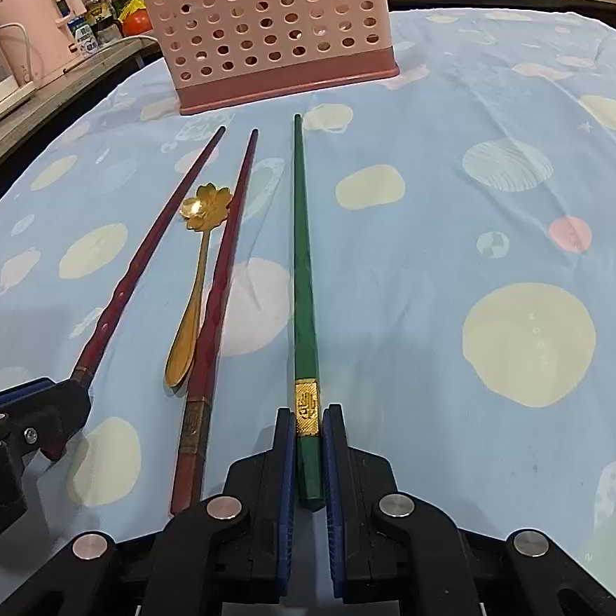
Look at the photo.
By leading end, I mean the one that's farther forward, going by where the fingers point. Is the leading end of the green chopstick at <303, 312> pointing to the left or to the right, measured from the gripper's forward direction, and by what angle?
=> 3° left
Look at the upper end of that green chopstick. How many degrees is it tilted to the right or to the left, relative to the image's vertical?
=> 2° left
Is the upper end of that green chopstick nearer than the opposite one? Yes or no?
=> no
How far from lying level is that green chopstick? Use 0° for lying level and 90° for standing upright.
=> 1°
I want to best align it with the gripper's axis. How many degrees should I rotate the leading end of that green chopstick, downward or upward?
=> turn it 34° down
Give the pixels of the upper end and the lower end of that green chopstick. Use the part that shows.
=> <297, 114> and <311, 510>
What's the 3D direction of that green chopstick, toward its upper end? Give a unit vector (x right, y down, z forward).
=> (-0.03, -0.74, 0.68)
